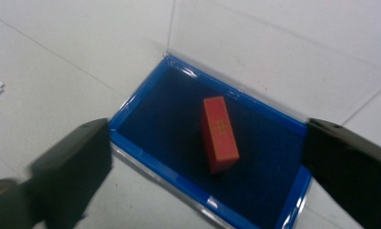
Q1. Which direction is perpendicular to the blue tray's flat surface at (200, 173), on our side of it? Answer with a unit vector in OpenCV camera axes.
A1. x=0.01, y=-0.42, z=-0.91

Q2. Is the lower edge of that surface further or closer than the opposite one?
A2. Closer

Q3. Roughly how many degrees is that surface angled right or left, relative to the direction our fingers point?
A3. 1° left

